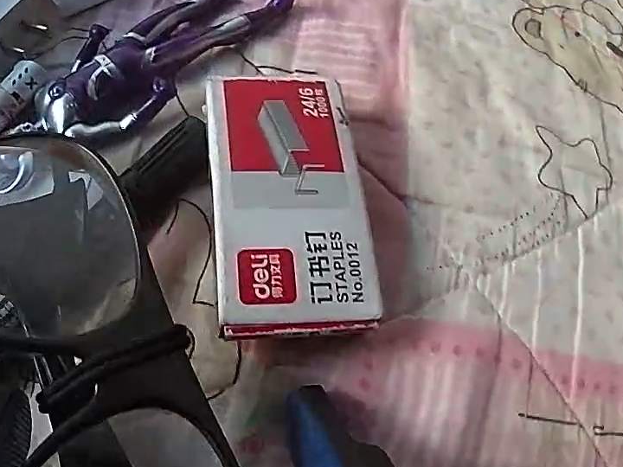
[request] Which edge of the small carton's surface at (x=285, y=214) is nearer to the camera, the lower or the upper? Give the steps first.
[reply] Normal (right, down, forward): [0.18, -0.42, -0.89]
Result: Lower
